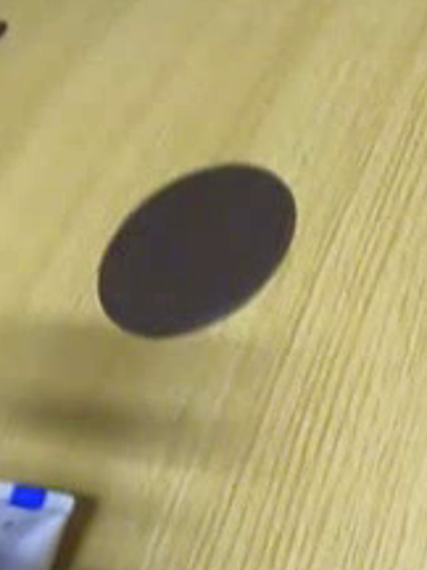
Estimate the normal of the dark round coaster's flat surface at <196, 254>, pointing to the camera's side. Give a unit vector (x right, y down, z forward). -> x=-0.45, y=-0.55, z=-0.70
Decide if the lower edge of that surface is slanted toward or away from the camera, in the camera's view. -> Toward
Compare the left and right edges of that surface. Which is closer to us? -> Right
